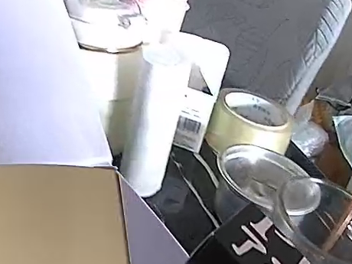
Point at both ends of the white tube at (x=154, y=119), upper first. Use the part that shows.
(x=171, y=44) and (x=134, y=194)
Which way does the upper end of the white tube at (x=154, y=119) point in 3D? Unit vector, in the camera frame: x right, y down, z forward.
x=0.25, y=-0.84, z=-0.48
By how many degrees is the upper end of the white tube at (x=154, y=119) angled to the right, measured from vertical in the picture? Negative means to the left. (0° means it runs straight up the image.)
14
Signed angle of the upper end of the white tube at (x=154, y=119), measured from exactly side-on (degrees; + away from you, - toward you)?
-29
